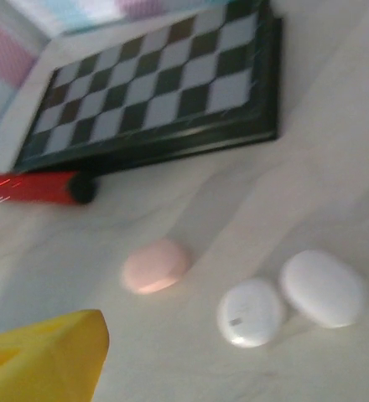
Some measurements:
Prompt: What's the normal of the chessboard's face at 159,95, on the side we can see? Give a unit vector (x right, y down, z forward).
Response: [-0.57, -0.39, -0.72]

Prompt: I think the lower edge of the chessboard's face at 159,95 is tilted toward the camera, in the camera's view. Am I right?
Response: Yep.

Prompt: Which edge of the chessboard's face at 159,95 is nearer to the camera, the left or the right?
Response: The right edge.

